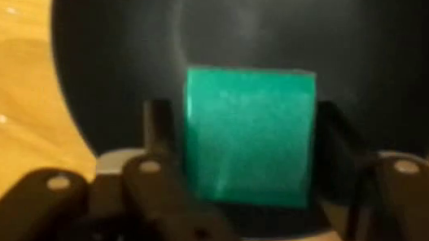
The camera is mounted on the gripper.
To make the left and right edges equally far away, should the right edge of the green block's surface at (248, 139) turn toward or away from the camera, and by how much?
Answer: Turn it 4 degrees toward the camera
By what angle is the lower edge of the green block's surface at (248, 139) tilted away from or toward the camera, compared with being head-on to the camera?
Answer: 5 degrees away from the camera
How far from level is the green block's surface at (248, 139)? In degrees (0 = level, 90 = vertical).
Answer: 20 degrees
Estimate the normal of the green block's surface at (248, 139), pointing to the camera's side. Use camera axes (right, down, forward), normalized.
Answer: (0.01, 0.06, -1.00)
